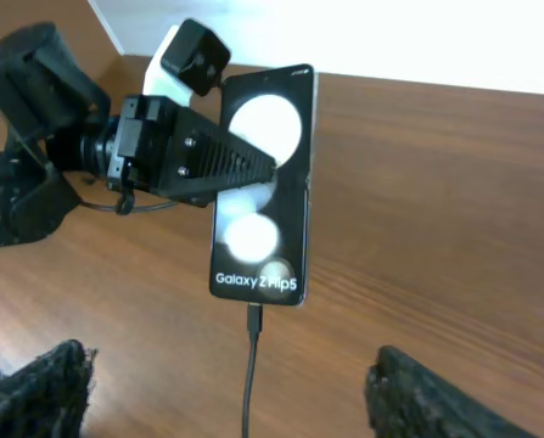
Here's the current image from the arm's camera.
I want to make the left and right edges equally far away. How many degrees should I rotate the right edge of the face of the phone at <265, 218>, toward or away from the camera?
Turn it 21 degrees away from the camera.
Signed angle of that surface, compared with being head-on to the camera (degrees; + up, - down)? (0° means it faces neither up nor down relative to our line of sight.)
6
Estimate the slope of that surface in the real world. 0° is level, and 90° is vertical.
30 degrees.
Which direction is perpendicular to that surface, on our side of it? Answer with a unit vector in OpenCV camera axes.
[-0.34, -0.10, -0.93]
